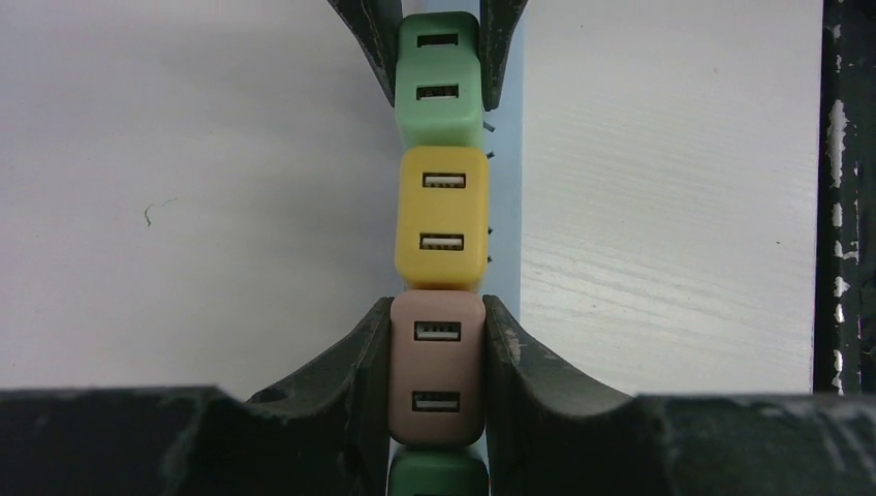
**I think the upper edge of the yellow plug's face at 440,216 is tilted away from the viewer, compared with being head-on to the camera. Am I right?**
Yes.

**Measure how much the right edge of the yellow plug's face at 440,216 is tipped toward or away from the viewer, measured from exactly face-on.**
3 deg toward the viewer.

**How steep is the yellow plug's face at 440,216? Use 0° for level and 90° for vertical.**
4 deg.

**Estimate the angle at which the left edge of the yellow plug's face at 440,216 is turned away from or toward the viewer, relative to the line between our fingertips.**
2 deg away from the viewer.

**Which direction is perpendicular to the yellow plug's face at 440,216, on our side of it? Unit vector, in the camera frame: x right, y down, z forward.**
[-0.06, -0.20, -0.98]

